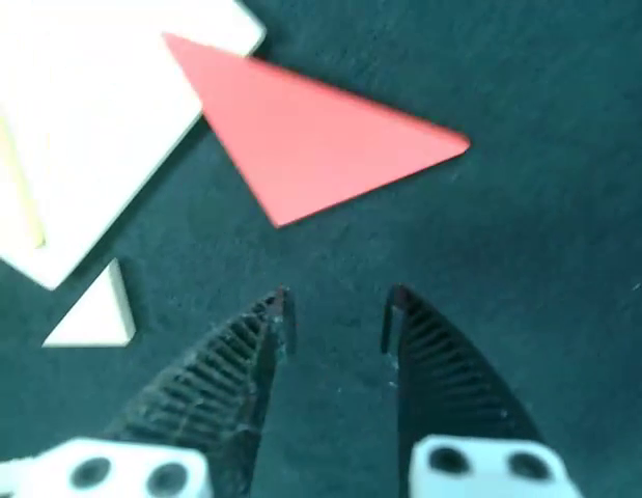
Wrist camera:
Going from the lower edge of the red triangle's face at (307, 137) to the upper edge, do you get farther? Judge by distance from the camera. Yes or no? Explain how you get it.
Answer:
Normal (right, down, forward): (-0.02, 0.42, -0.91)
Result: No
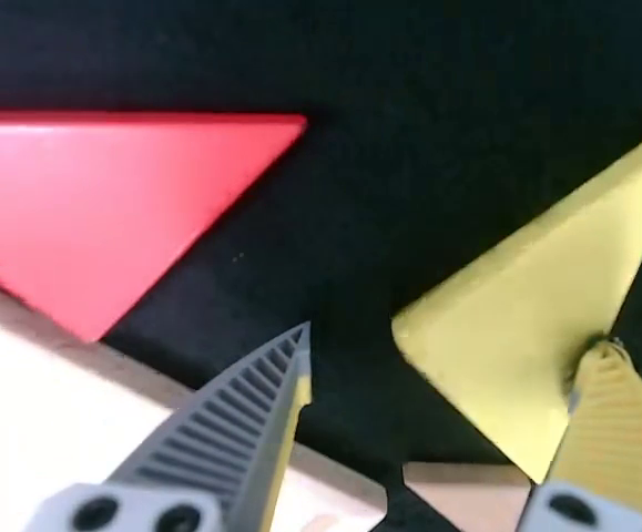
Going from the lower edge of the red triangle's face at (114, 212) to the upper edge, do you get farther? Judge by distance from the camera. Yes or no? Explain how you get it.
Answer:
Normal (right, down, forward): (0.00, 0.53, -0.85)
Result: No
